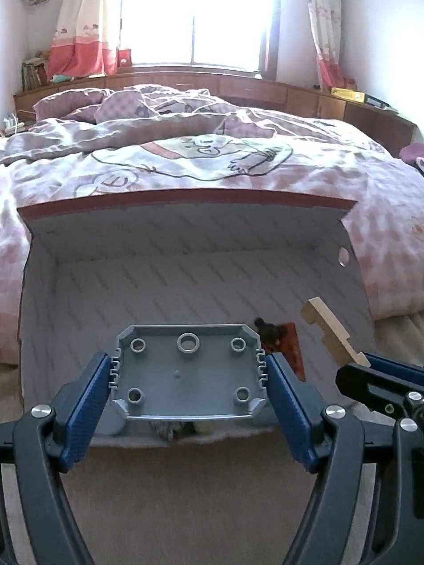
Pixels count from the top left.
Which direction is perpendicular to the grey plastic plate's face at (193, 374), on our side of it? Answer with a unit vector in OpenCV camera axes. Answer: x=0.08, y=-0.51, z=-0.86
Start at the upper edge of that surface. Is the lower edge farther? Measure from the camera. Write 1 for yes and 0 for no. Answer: 0
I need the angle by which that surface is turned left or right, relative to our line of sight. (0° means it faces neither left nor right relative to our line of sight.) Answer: 1° right
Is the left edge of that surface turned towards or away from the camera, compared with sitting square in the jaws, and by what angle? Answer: 1° away
